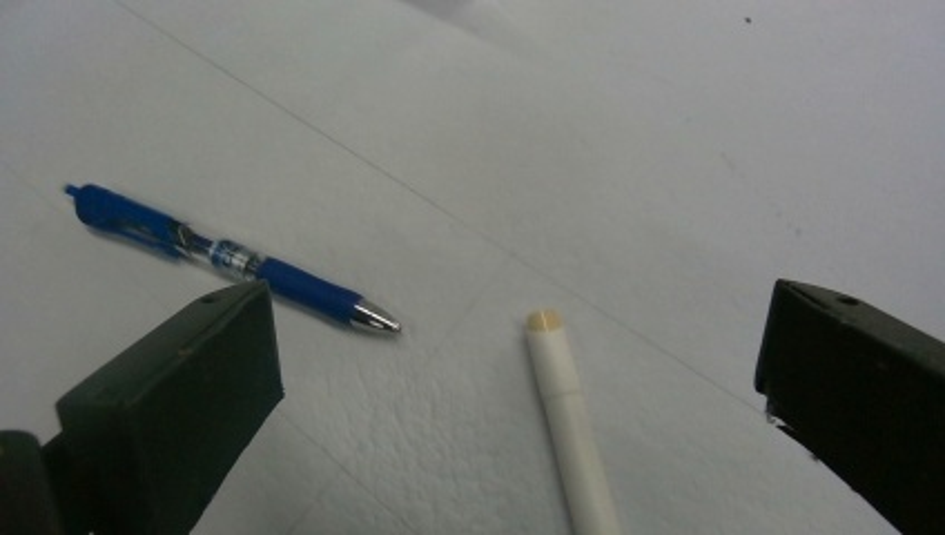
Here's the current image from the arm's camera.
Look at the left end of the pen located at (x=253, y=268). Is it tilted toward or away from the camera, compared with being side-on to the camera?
away from the camera

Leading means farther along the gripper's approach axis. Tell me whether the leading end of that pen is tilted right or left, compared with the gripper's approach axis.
left

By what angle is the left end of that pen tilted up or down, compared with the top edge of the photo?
21 degrees up

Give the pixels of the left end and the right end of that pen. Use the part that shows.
(x=62, y=194) and (x=402, y=325)

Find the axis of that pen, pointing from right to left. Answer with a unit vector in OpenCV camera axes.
(-0.93, -0.32, 0.19)

